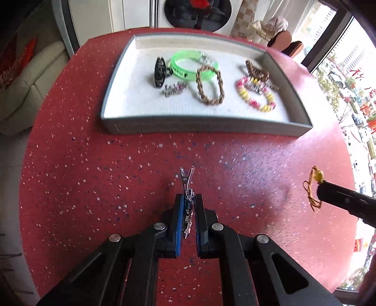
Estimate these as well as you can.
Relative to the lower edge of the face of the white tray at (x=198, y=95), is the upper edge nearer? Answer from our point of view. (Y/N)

N

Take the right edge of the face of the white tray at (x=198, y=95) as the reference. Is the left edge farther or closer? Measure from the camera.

Closer

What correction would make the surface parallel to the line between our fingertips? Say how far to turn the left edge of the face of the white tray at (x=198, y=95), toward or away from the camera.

Turn it 6 deg away from the camera

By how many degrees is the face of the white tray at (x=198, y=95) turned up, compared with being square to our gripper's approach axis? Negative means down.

34

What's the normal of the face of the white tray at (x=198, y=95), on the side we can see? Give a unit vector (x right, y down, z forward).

[0.12, -0.36, -0.92]

